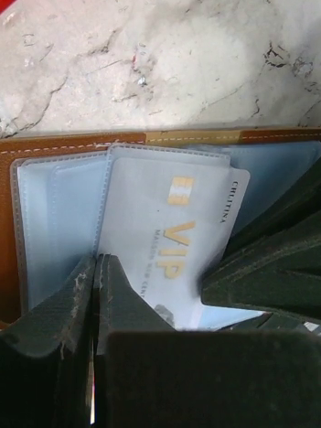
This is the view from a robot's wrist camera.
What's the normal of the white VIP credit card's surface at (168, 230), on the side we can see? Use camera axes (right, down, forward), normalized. [0.30, 0.43, -0.85]
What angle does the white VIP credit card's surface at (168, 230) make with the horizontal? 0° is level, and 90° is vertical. 14 degrees
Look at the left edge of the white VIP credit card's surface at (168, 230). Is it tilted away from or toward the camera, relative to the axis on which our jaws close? toward the camera
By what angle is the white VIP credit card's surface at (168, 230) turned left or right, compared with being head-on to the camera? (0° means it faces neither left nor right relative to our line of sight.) 21 degrees right
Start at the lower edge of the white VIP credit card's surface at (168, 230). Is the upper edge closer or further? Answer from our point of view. closer
